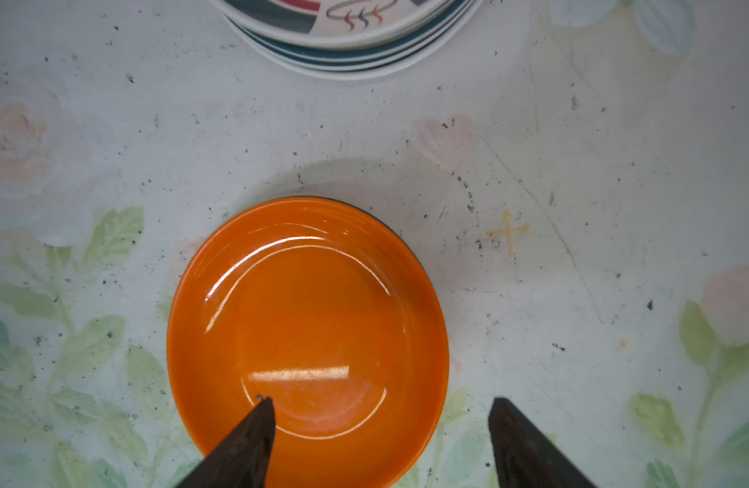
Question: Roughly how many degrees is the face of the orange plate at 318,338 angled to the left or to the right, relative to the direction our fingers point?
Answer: 2 degrees left

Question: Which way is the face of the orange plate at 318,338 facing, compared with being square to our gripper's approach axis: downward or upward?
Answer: up

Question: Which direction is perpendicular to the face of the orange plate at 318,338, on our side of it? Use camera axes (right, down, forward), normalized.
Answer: (-0.05, 0.04, -1.00)

